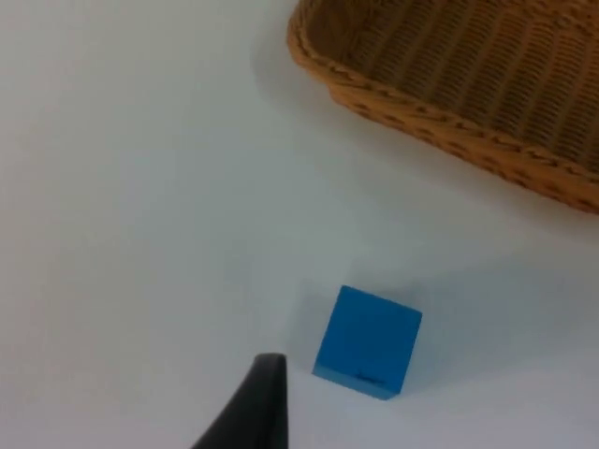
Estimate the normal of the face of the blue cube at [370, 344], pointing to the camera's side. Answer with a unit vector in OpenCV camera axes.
(0.00, -0.39, -0.92)

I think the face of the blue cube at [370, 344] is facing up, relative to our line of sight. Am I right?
yes

